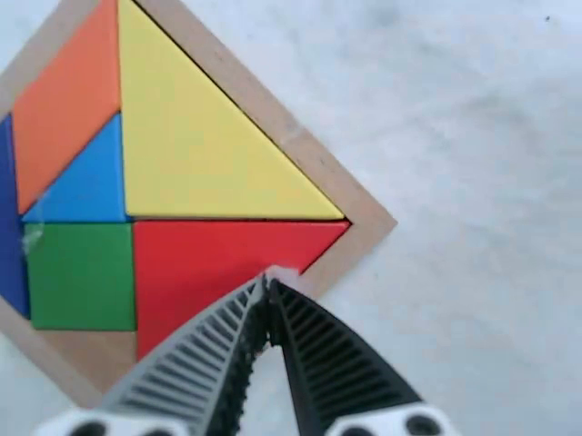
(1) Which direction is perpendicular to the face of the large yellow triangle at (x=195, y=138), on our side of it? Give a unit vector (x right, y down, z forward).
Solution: [-0.09, 0.09, -0.99]
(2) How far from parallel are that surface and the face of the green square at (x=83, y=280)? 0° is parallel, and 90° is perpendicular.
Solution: 1°
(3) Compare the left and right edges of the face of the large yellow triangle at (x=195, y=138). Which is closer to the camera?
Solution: right
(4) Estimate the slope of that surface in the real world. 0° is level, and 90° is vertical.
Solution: 0°
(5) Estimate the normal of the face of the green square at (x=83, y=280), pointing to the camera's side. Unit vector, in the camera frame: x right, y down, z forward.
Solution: [-0.08, 0.11, -0.99]
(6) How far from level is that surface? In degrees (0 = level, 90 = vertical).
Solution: 2°
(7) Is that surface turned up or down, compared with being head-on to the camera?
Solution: down
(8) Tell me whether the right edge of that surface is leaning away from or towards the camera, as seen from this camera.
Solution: towards
